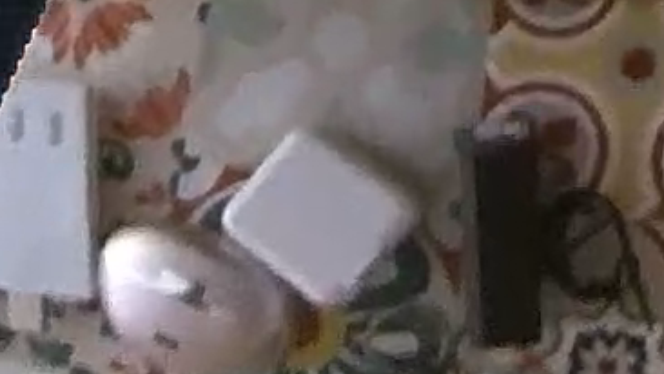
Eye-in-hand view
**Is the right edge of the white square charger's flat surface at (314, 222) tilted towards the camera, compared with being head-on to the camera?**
yes

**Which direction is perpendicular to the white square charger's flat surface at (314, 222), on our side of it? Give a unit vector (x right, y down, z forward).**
(-0.26, -0.03, -0.97)

